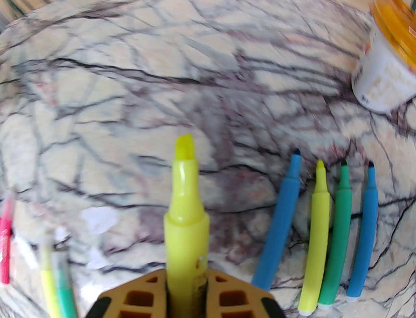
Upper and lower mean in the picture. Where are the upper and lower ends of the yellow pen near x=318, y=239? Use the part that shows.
x=319, y=159 and x=305, y=315
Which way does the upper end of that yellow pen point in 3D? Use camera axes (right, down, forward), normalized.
(0.08, -0.95, 0.30)
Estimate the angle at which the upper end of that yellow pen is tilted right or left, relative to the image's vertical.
5 degrees right
